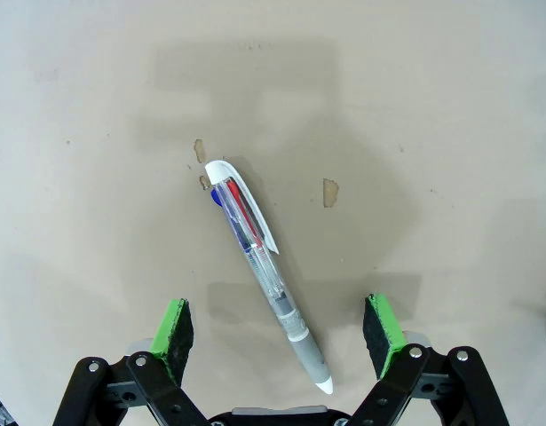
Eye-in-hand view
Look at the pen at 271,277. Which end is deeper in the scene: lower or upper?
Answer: Lower
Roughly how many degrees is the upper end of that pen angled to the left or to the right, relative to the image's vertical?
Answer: Left by 25 deg
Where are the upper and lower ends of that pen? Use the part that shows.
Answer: 216,159 and 327,395
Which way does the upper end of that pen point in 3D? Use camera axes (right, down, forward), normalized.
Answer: [-0.39, -0.89, -0.23]
